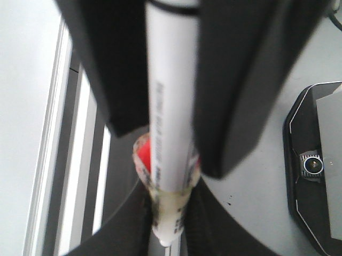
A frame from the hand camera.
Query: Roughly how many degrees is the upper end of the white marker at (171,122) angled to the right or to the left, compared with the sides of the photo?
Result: 1° left.
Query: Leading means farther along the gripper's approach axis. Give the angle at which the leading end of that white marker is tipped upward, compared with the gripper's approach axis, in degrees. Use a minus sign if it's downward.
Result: -65
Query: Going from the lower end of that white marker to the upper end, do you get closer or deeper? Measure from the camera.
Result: Closer.
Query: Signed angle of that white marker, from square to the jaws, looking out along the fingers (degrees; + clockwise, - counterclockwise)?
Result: -3
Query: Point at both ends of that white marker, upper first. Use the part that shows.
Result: (170,0) and (172,246)
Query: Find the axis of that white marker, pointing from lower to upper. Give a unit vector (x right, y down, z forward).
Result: (-0.01, -0.68, -0.74)
